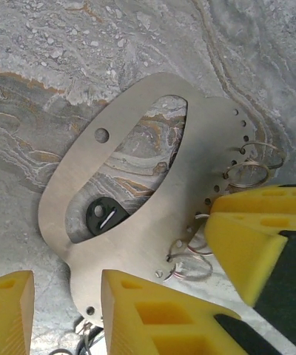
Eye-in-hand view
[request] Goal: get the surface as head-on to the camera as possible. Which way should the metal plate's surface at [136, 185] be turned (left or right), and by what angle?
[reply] turn it 26° left
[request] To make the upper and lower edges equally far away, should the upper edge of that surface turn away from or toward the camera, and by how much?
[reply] turn it 2° toward the camera
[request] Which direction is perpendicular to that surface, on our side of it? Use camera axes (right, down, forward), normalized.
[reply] x=0.48, y=-0.05, z=-0.88
